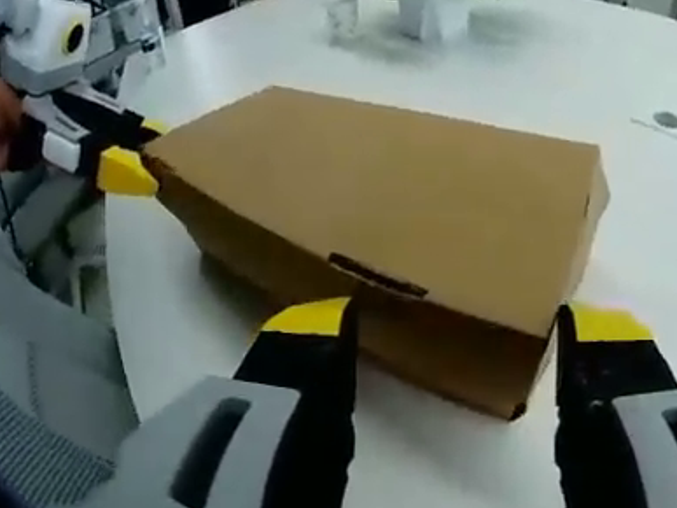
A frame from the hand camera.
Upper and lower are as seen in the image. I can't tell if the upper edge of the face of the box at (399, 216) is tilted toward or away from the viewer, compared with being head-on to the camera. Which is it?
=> away
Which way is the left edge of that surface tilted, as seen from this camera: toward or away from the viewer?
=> away
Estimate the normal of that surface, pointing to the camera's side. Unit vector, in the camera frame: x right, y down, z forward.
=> x=-0.21, y=-0.70, z=-0.68
